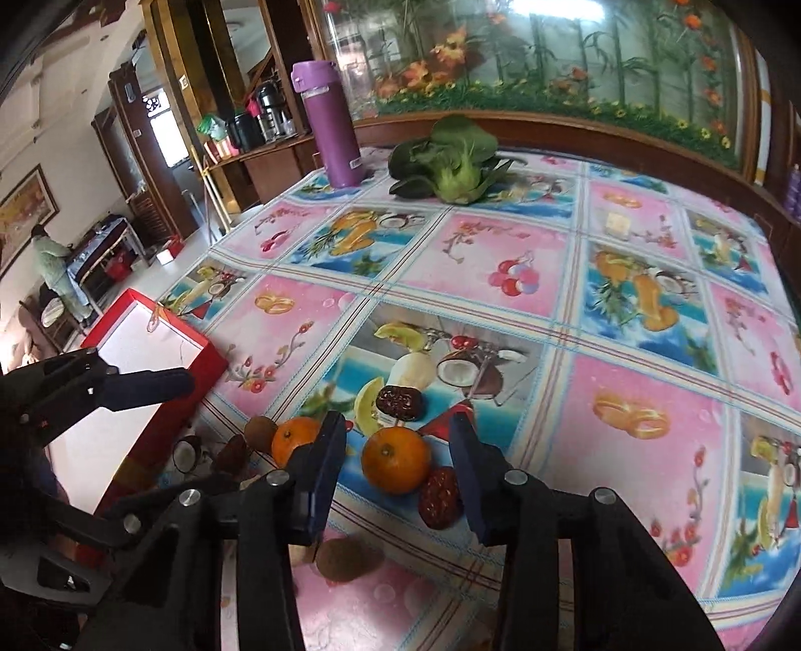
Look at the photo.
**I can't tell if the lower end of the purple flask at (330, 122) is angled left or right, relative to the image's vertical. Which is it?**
right

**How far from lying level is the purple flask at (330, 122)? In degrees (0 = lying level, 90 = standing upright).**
89°

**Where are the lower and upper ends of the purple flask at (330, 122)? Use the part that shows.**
(351, 188) and (310, 58)

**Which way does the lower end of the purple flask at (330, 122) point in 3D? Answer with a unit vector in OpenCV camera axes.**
x=0.20, y=0.68, z=0.71

